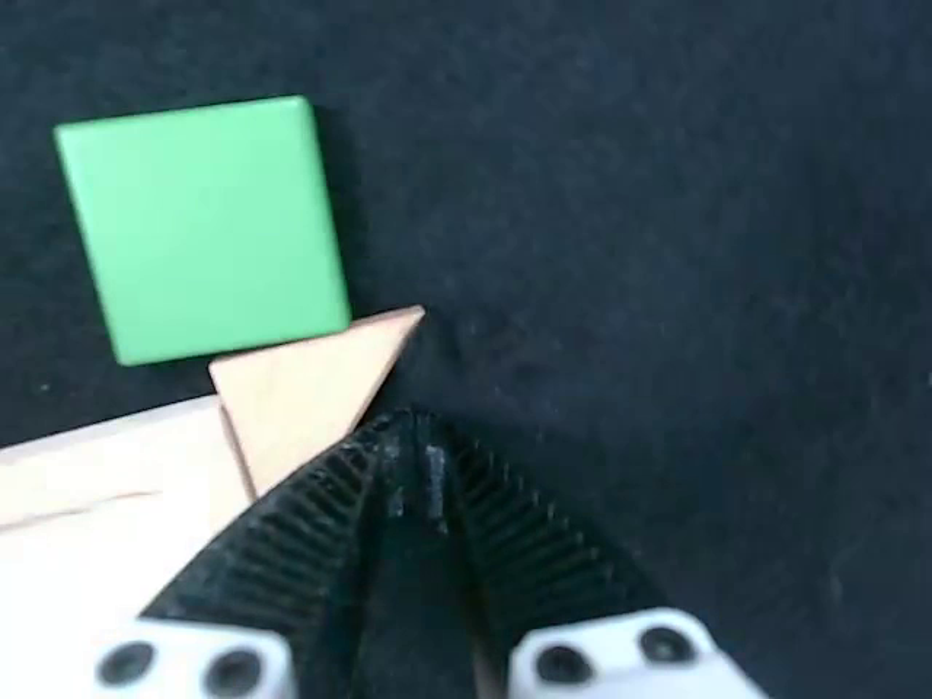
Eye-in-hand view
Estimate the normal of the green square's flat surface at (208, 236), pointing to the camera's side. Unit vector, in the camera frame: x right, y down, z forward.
(0.14, 0.27, -0.95)
